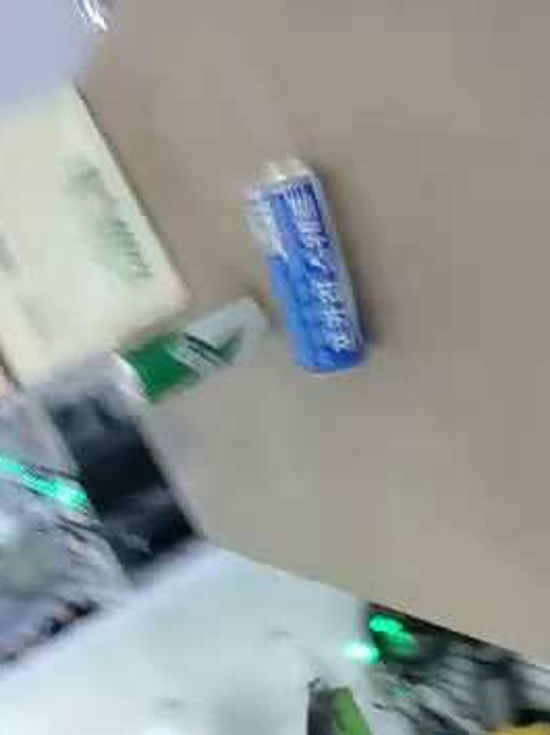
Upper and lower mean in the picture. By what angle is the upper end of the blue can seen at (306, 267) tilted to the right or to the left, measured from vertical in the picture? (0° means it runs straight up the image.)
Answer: 17° left.
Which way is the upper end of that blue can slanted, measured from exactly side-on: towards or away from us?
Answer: Towards.
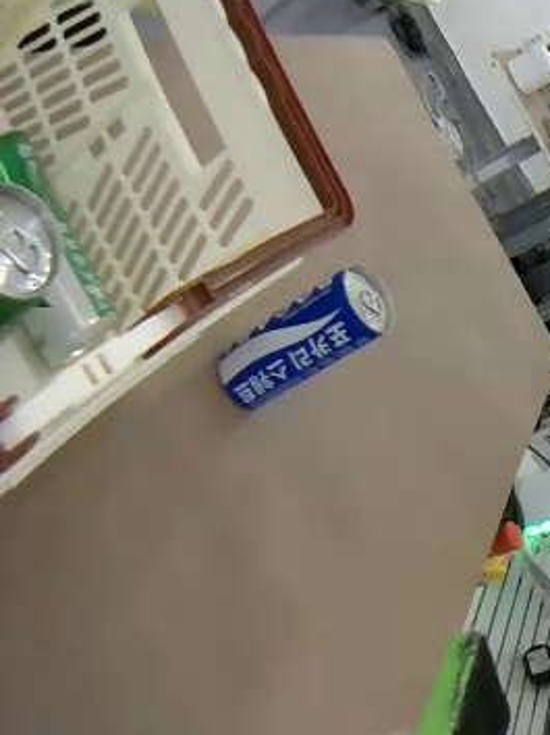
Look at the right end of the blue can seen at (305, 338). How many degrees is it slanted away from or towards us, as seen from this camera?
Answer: 32° towards.
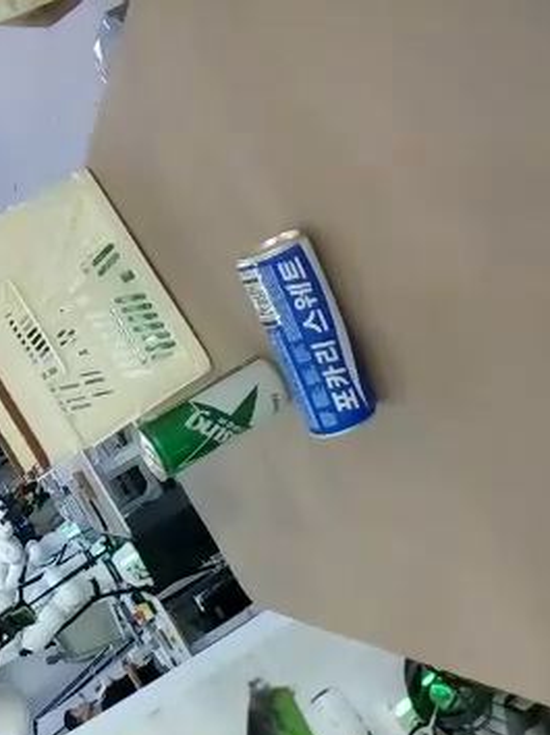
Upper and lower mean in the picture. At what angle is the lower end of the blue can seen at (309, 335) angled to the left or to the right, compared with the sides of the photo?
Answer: 22° right.
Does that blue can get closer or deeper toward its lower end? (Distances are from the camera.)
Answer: Deeper.
